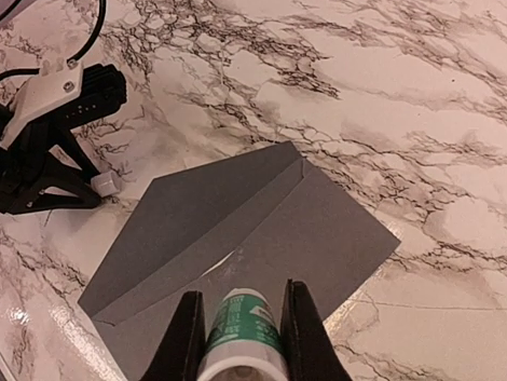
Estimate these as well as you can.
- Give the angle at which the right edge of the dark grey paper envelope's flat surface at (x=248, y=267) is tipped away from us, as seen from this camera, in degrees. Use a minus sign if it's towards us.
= -7
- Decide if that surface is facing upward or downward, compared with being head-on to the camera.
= Up.
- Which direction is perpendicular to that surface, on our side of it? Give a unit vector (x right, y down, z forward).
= x=-0.11, y=-0.45, z=-0.89
